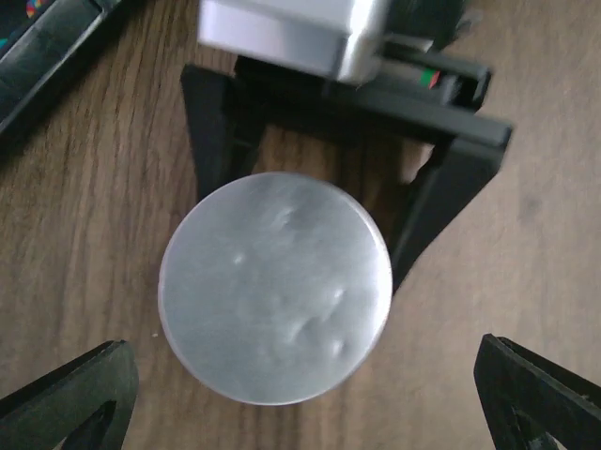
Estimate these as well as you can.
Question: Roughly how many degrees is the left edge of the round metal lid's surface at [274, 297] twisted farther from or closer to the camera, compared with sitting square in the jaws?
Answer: 0°.

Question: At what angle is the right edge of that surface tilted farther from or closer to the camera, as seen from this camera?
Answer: Closer by 5°.

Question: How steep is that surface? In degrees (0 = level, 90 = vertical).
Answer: 6°.

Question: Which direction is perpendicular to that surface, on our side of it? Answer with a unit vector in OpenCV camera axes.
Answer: x=-0.01, y=-0.27, z=-0.96

